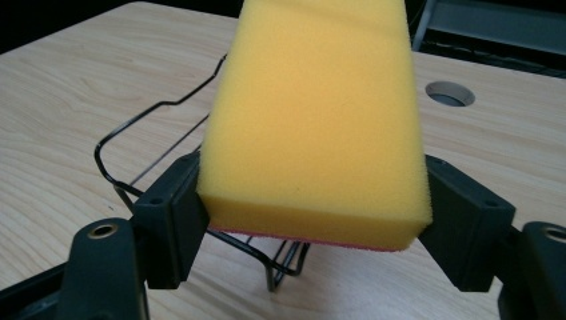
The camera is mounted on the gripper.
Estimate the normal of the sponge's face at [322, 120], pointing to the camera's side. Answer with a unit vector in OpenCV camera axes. (0.06, -0.43, -0.90)
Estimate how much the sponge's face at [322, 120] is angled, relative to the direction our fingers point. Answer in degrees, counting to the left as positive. -4
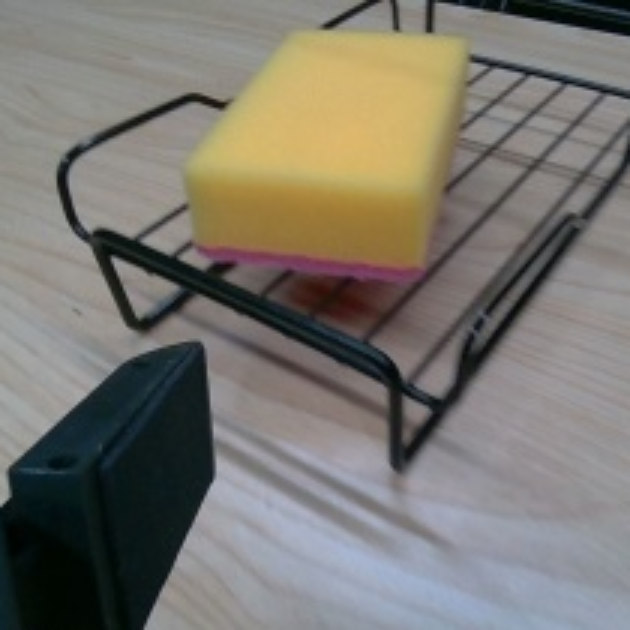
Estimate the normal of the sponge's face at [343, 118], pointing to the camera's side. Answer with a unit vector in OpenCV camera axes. (-0.09, -0.74, -0.67)
